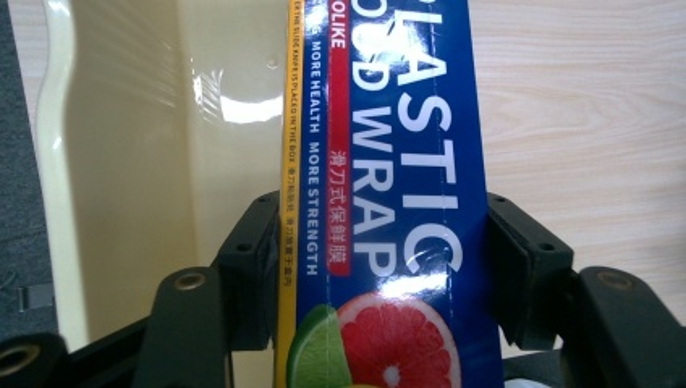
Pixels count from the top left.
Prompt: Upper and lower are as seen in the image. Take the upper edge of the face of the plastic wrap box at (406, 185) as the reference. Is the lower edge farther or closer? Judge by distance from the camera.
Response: closer

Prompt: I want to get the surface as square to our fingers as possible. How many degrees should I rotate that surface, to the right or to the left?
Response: turn it 4 degrees left

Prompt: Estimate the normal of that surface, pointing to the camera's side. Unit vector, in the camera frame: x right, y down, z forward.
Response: x=0.06, y=-0.26, z=-0.96

